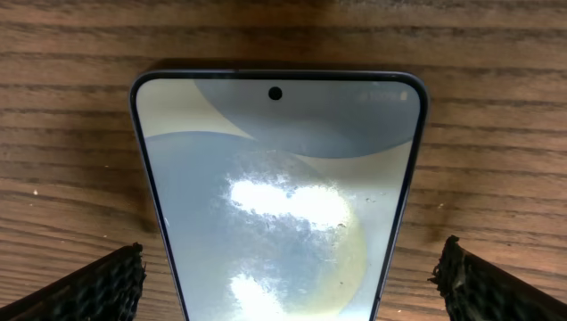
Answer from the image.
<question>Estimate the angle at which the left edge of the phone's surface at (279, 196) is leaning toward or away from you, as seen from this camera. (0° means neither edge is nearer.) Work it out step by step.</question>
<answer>Normal (right, down, forward): x=-0.02, y=0.47, z=-0.88
Result: away by 2°</answer>
